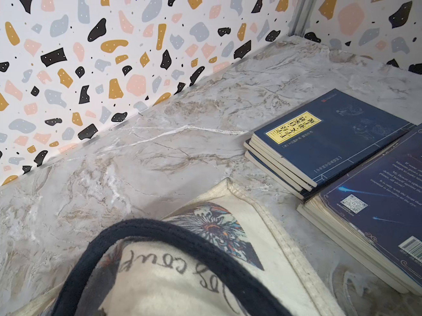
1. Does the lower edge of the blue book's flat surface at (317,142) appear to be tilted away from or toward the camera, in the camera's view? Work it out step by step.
Normal (right, down, forward): [0.10, -0.65, -0.75]
Result: Toward.
